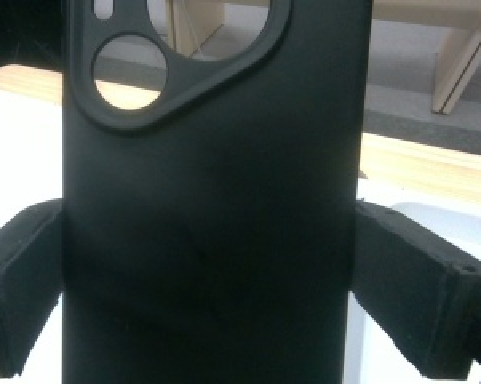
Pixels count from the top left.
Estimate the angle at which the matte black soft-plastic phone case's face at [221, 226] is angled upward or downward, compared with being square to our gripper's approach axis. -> Upward by 10 degrees
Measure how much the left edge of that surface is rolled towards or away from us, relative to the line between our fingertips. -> Away from us by 1 degree
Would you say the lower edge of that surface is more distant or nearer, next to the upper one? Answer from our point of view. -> More distant
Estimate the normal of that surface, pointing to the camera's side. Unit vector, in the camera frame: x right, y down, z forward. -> x=0.17, y=0.14, z=-0.98
